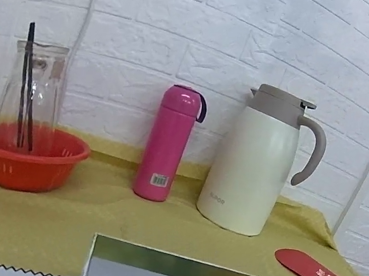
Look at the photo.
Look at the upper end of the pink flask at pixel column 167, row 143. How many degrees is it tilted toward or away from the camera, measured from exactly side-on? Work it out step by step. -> Ends: upper column 187, row 87; lower column 147, row 199
Axis, lower to upper (right, down, forward): x=0.34, y=-0.94, z=-0.09
Result: 7 degrees toward the camera
